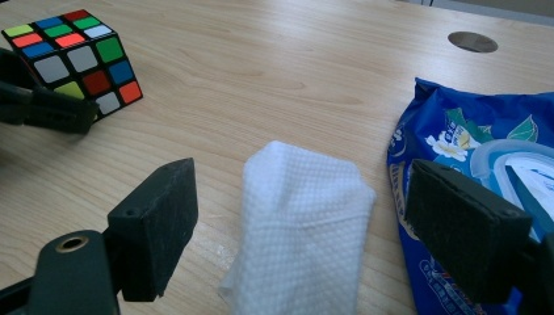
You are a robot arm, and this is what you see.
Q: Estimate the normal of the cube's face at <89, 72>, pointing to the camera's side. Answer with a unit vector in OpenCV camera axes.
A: (0.73, 0.50, -0.46)
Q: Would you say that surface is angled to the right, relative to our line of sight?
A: Yep.
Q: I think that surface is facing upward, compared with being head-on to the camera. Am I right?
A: Nope.
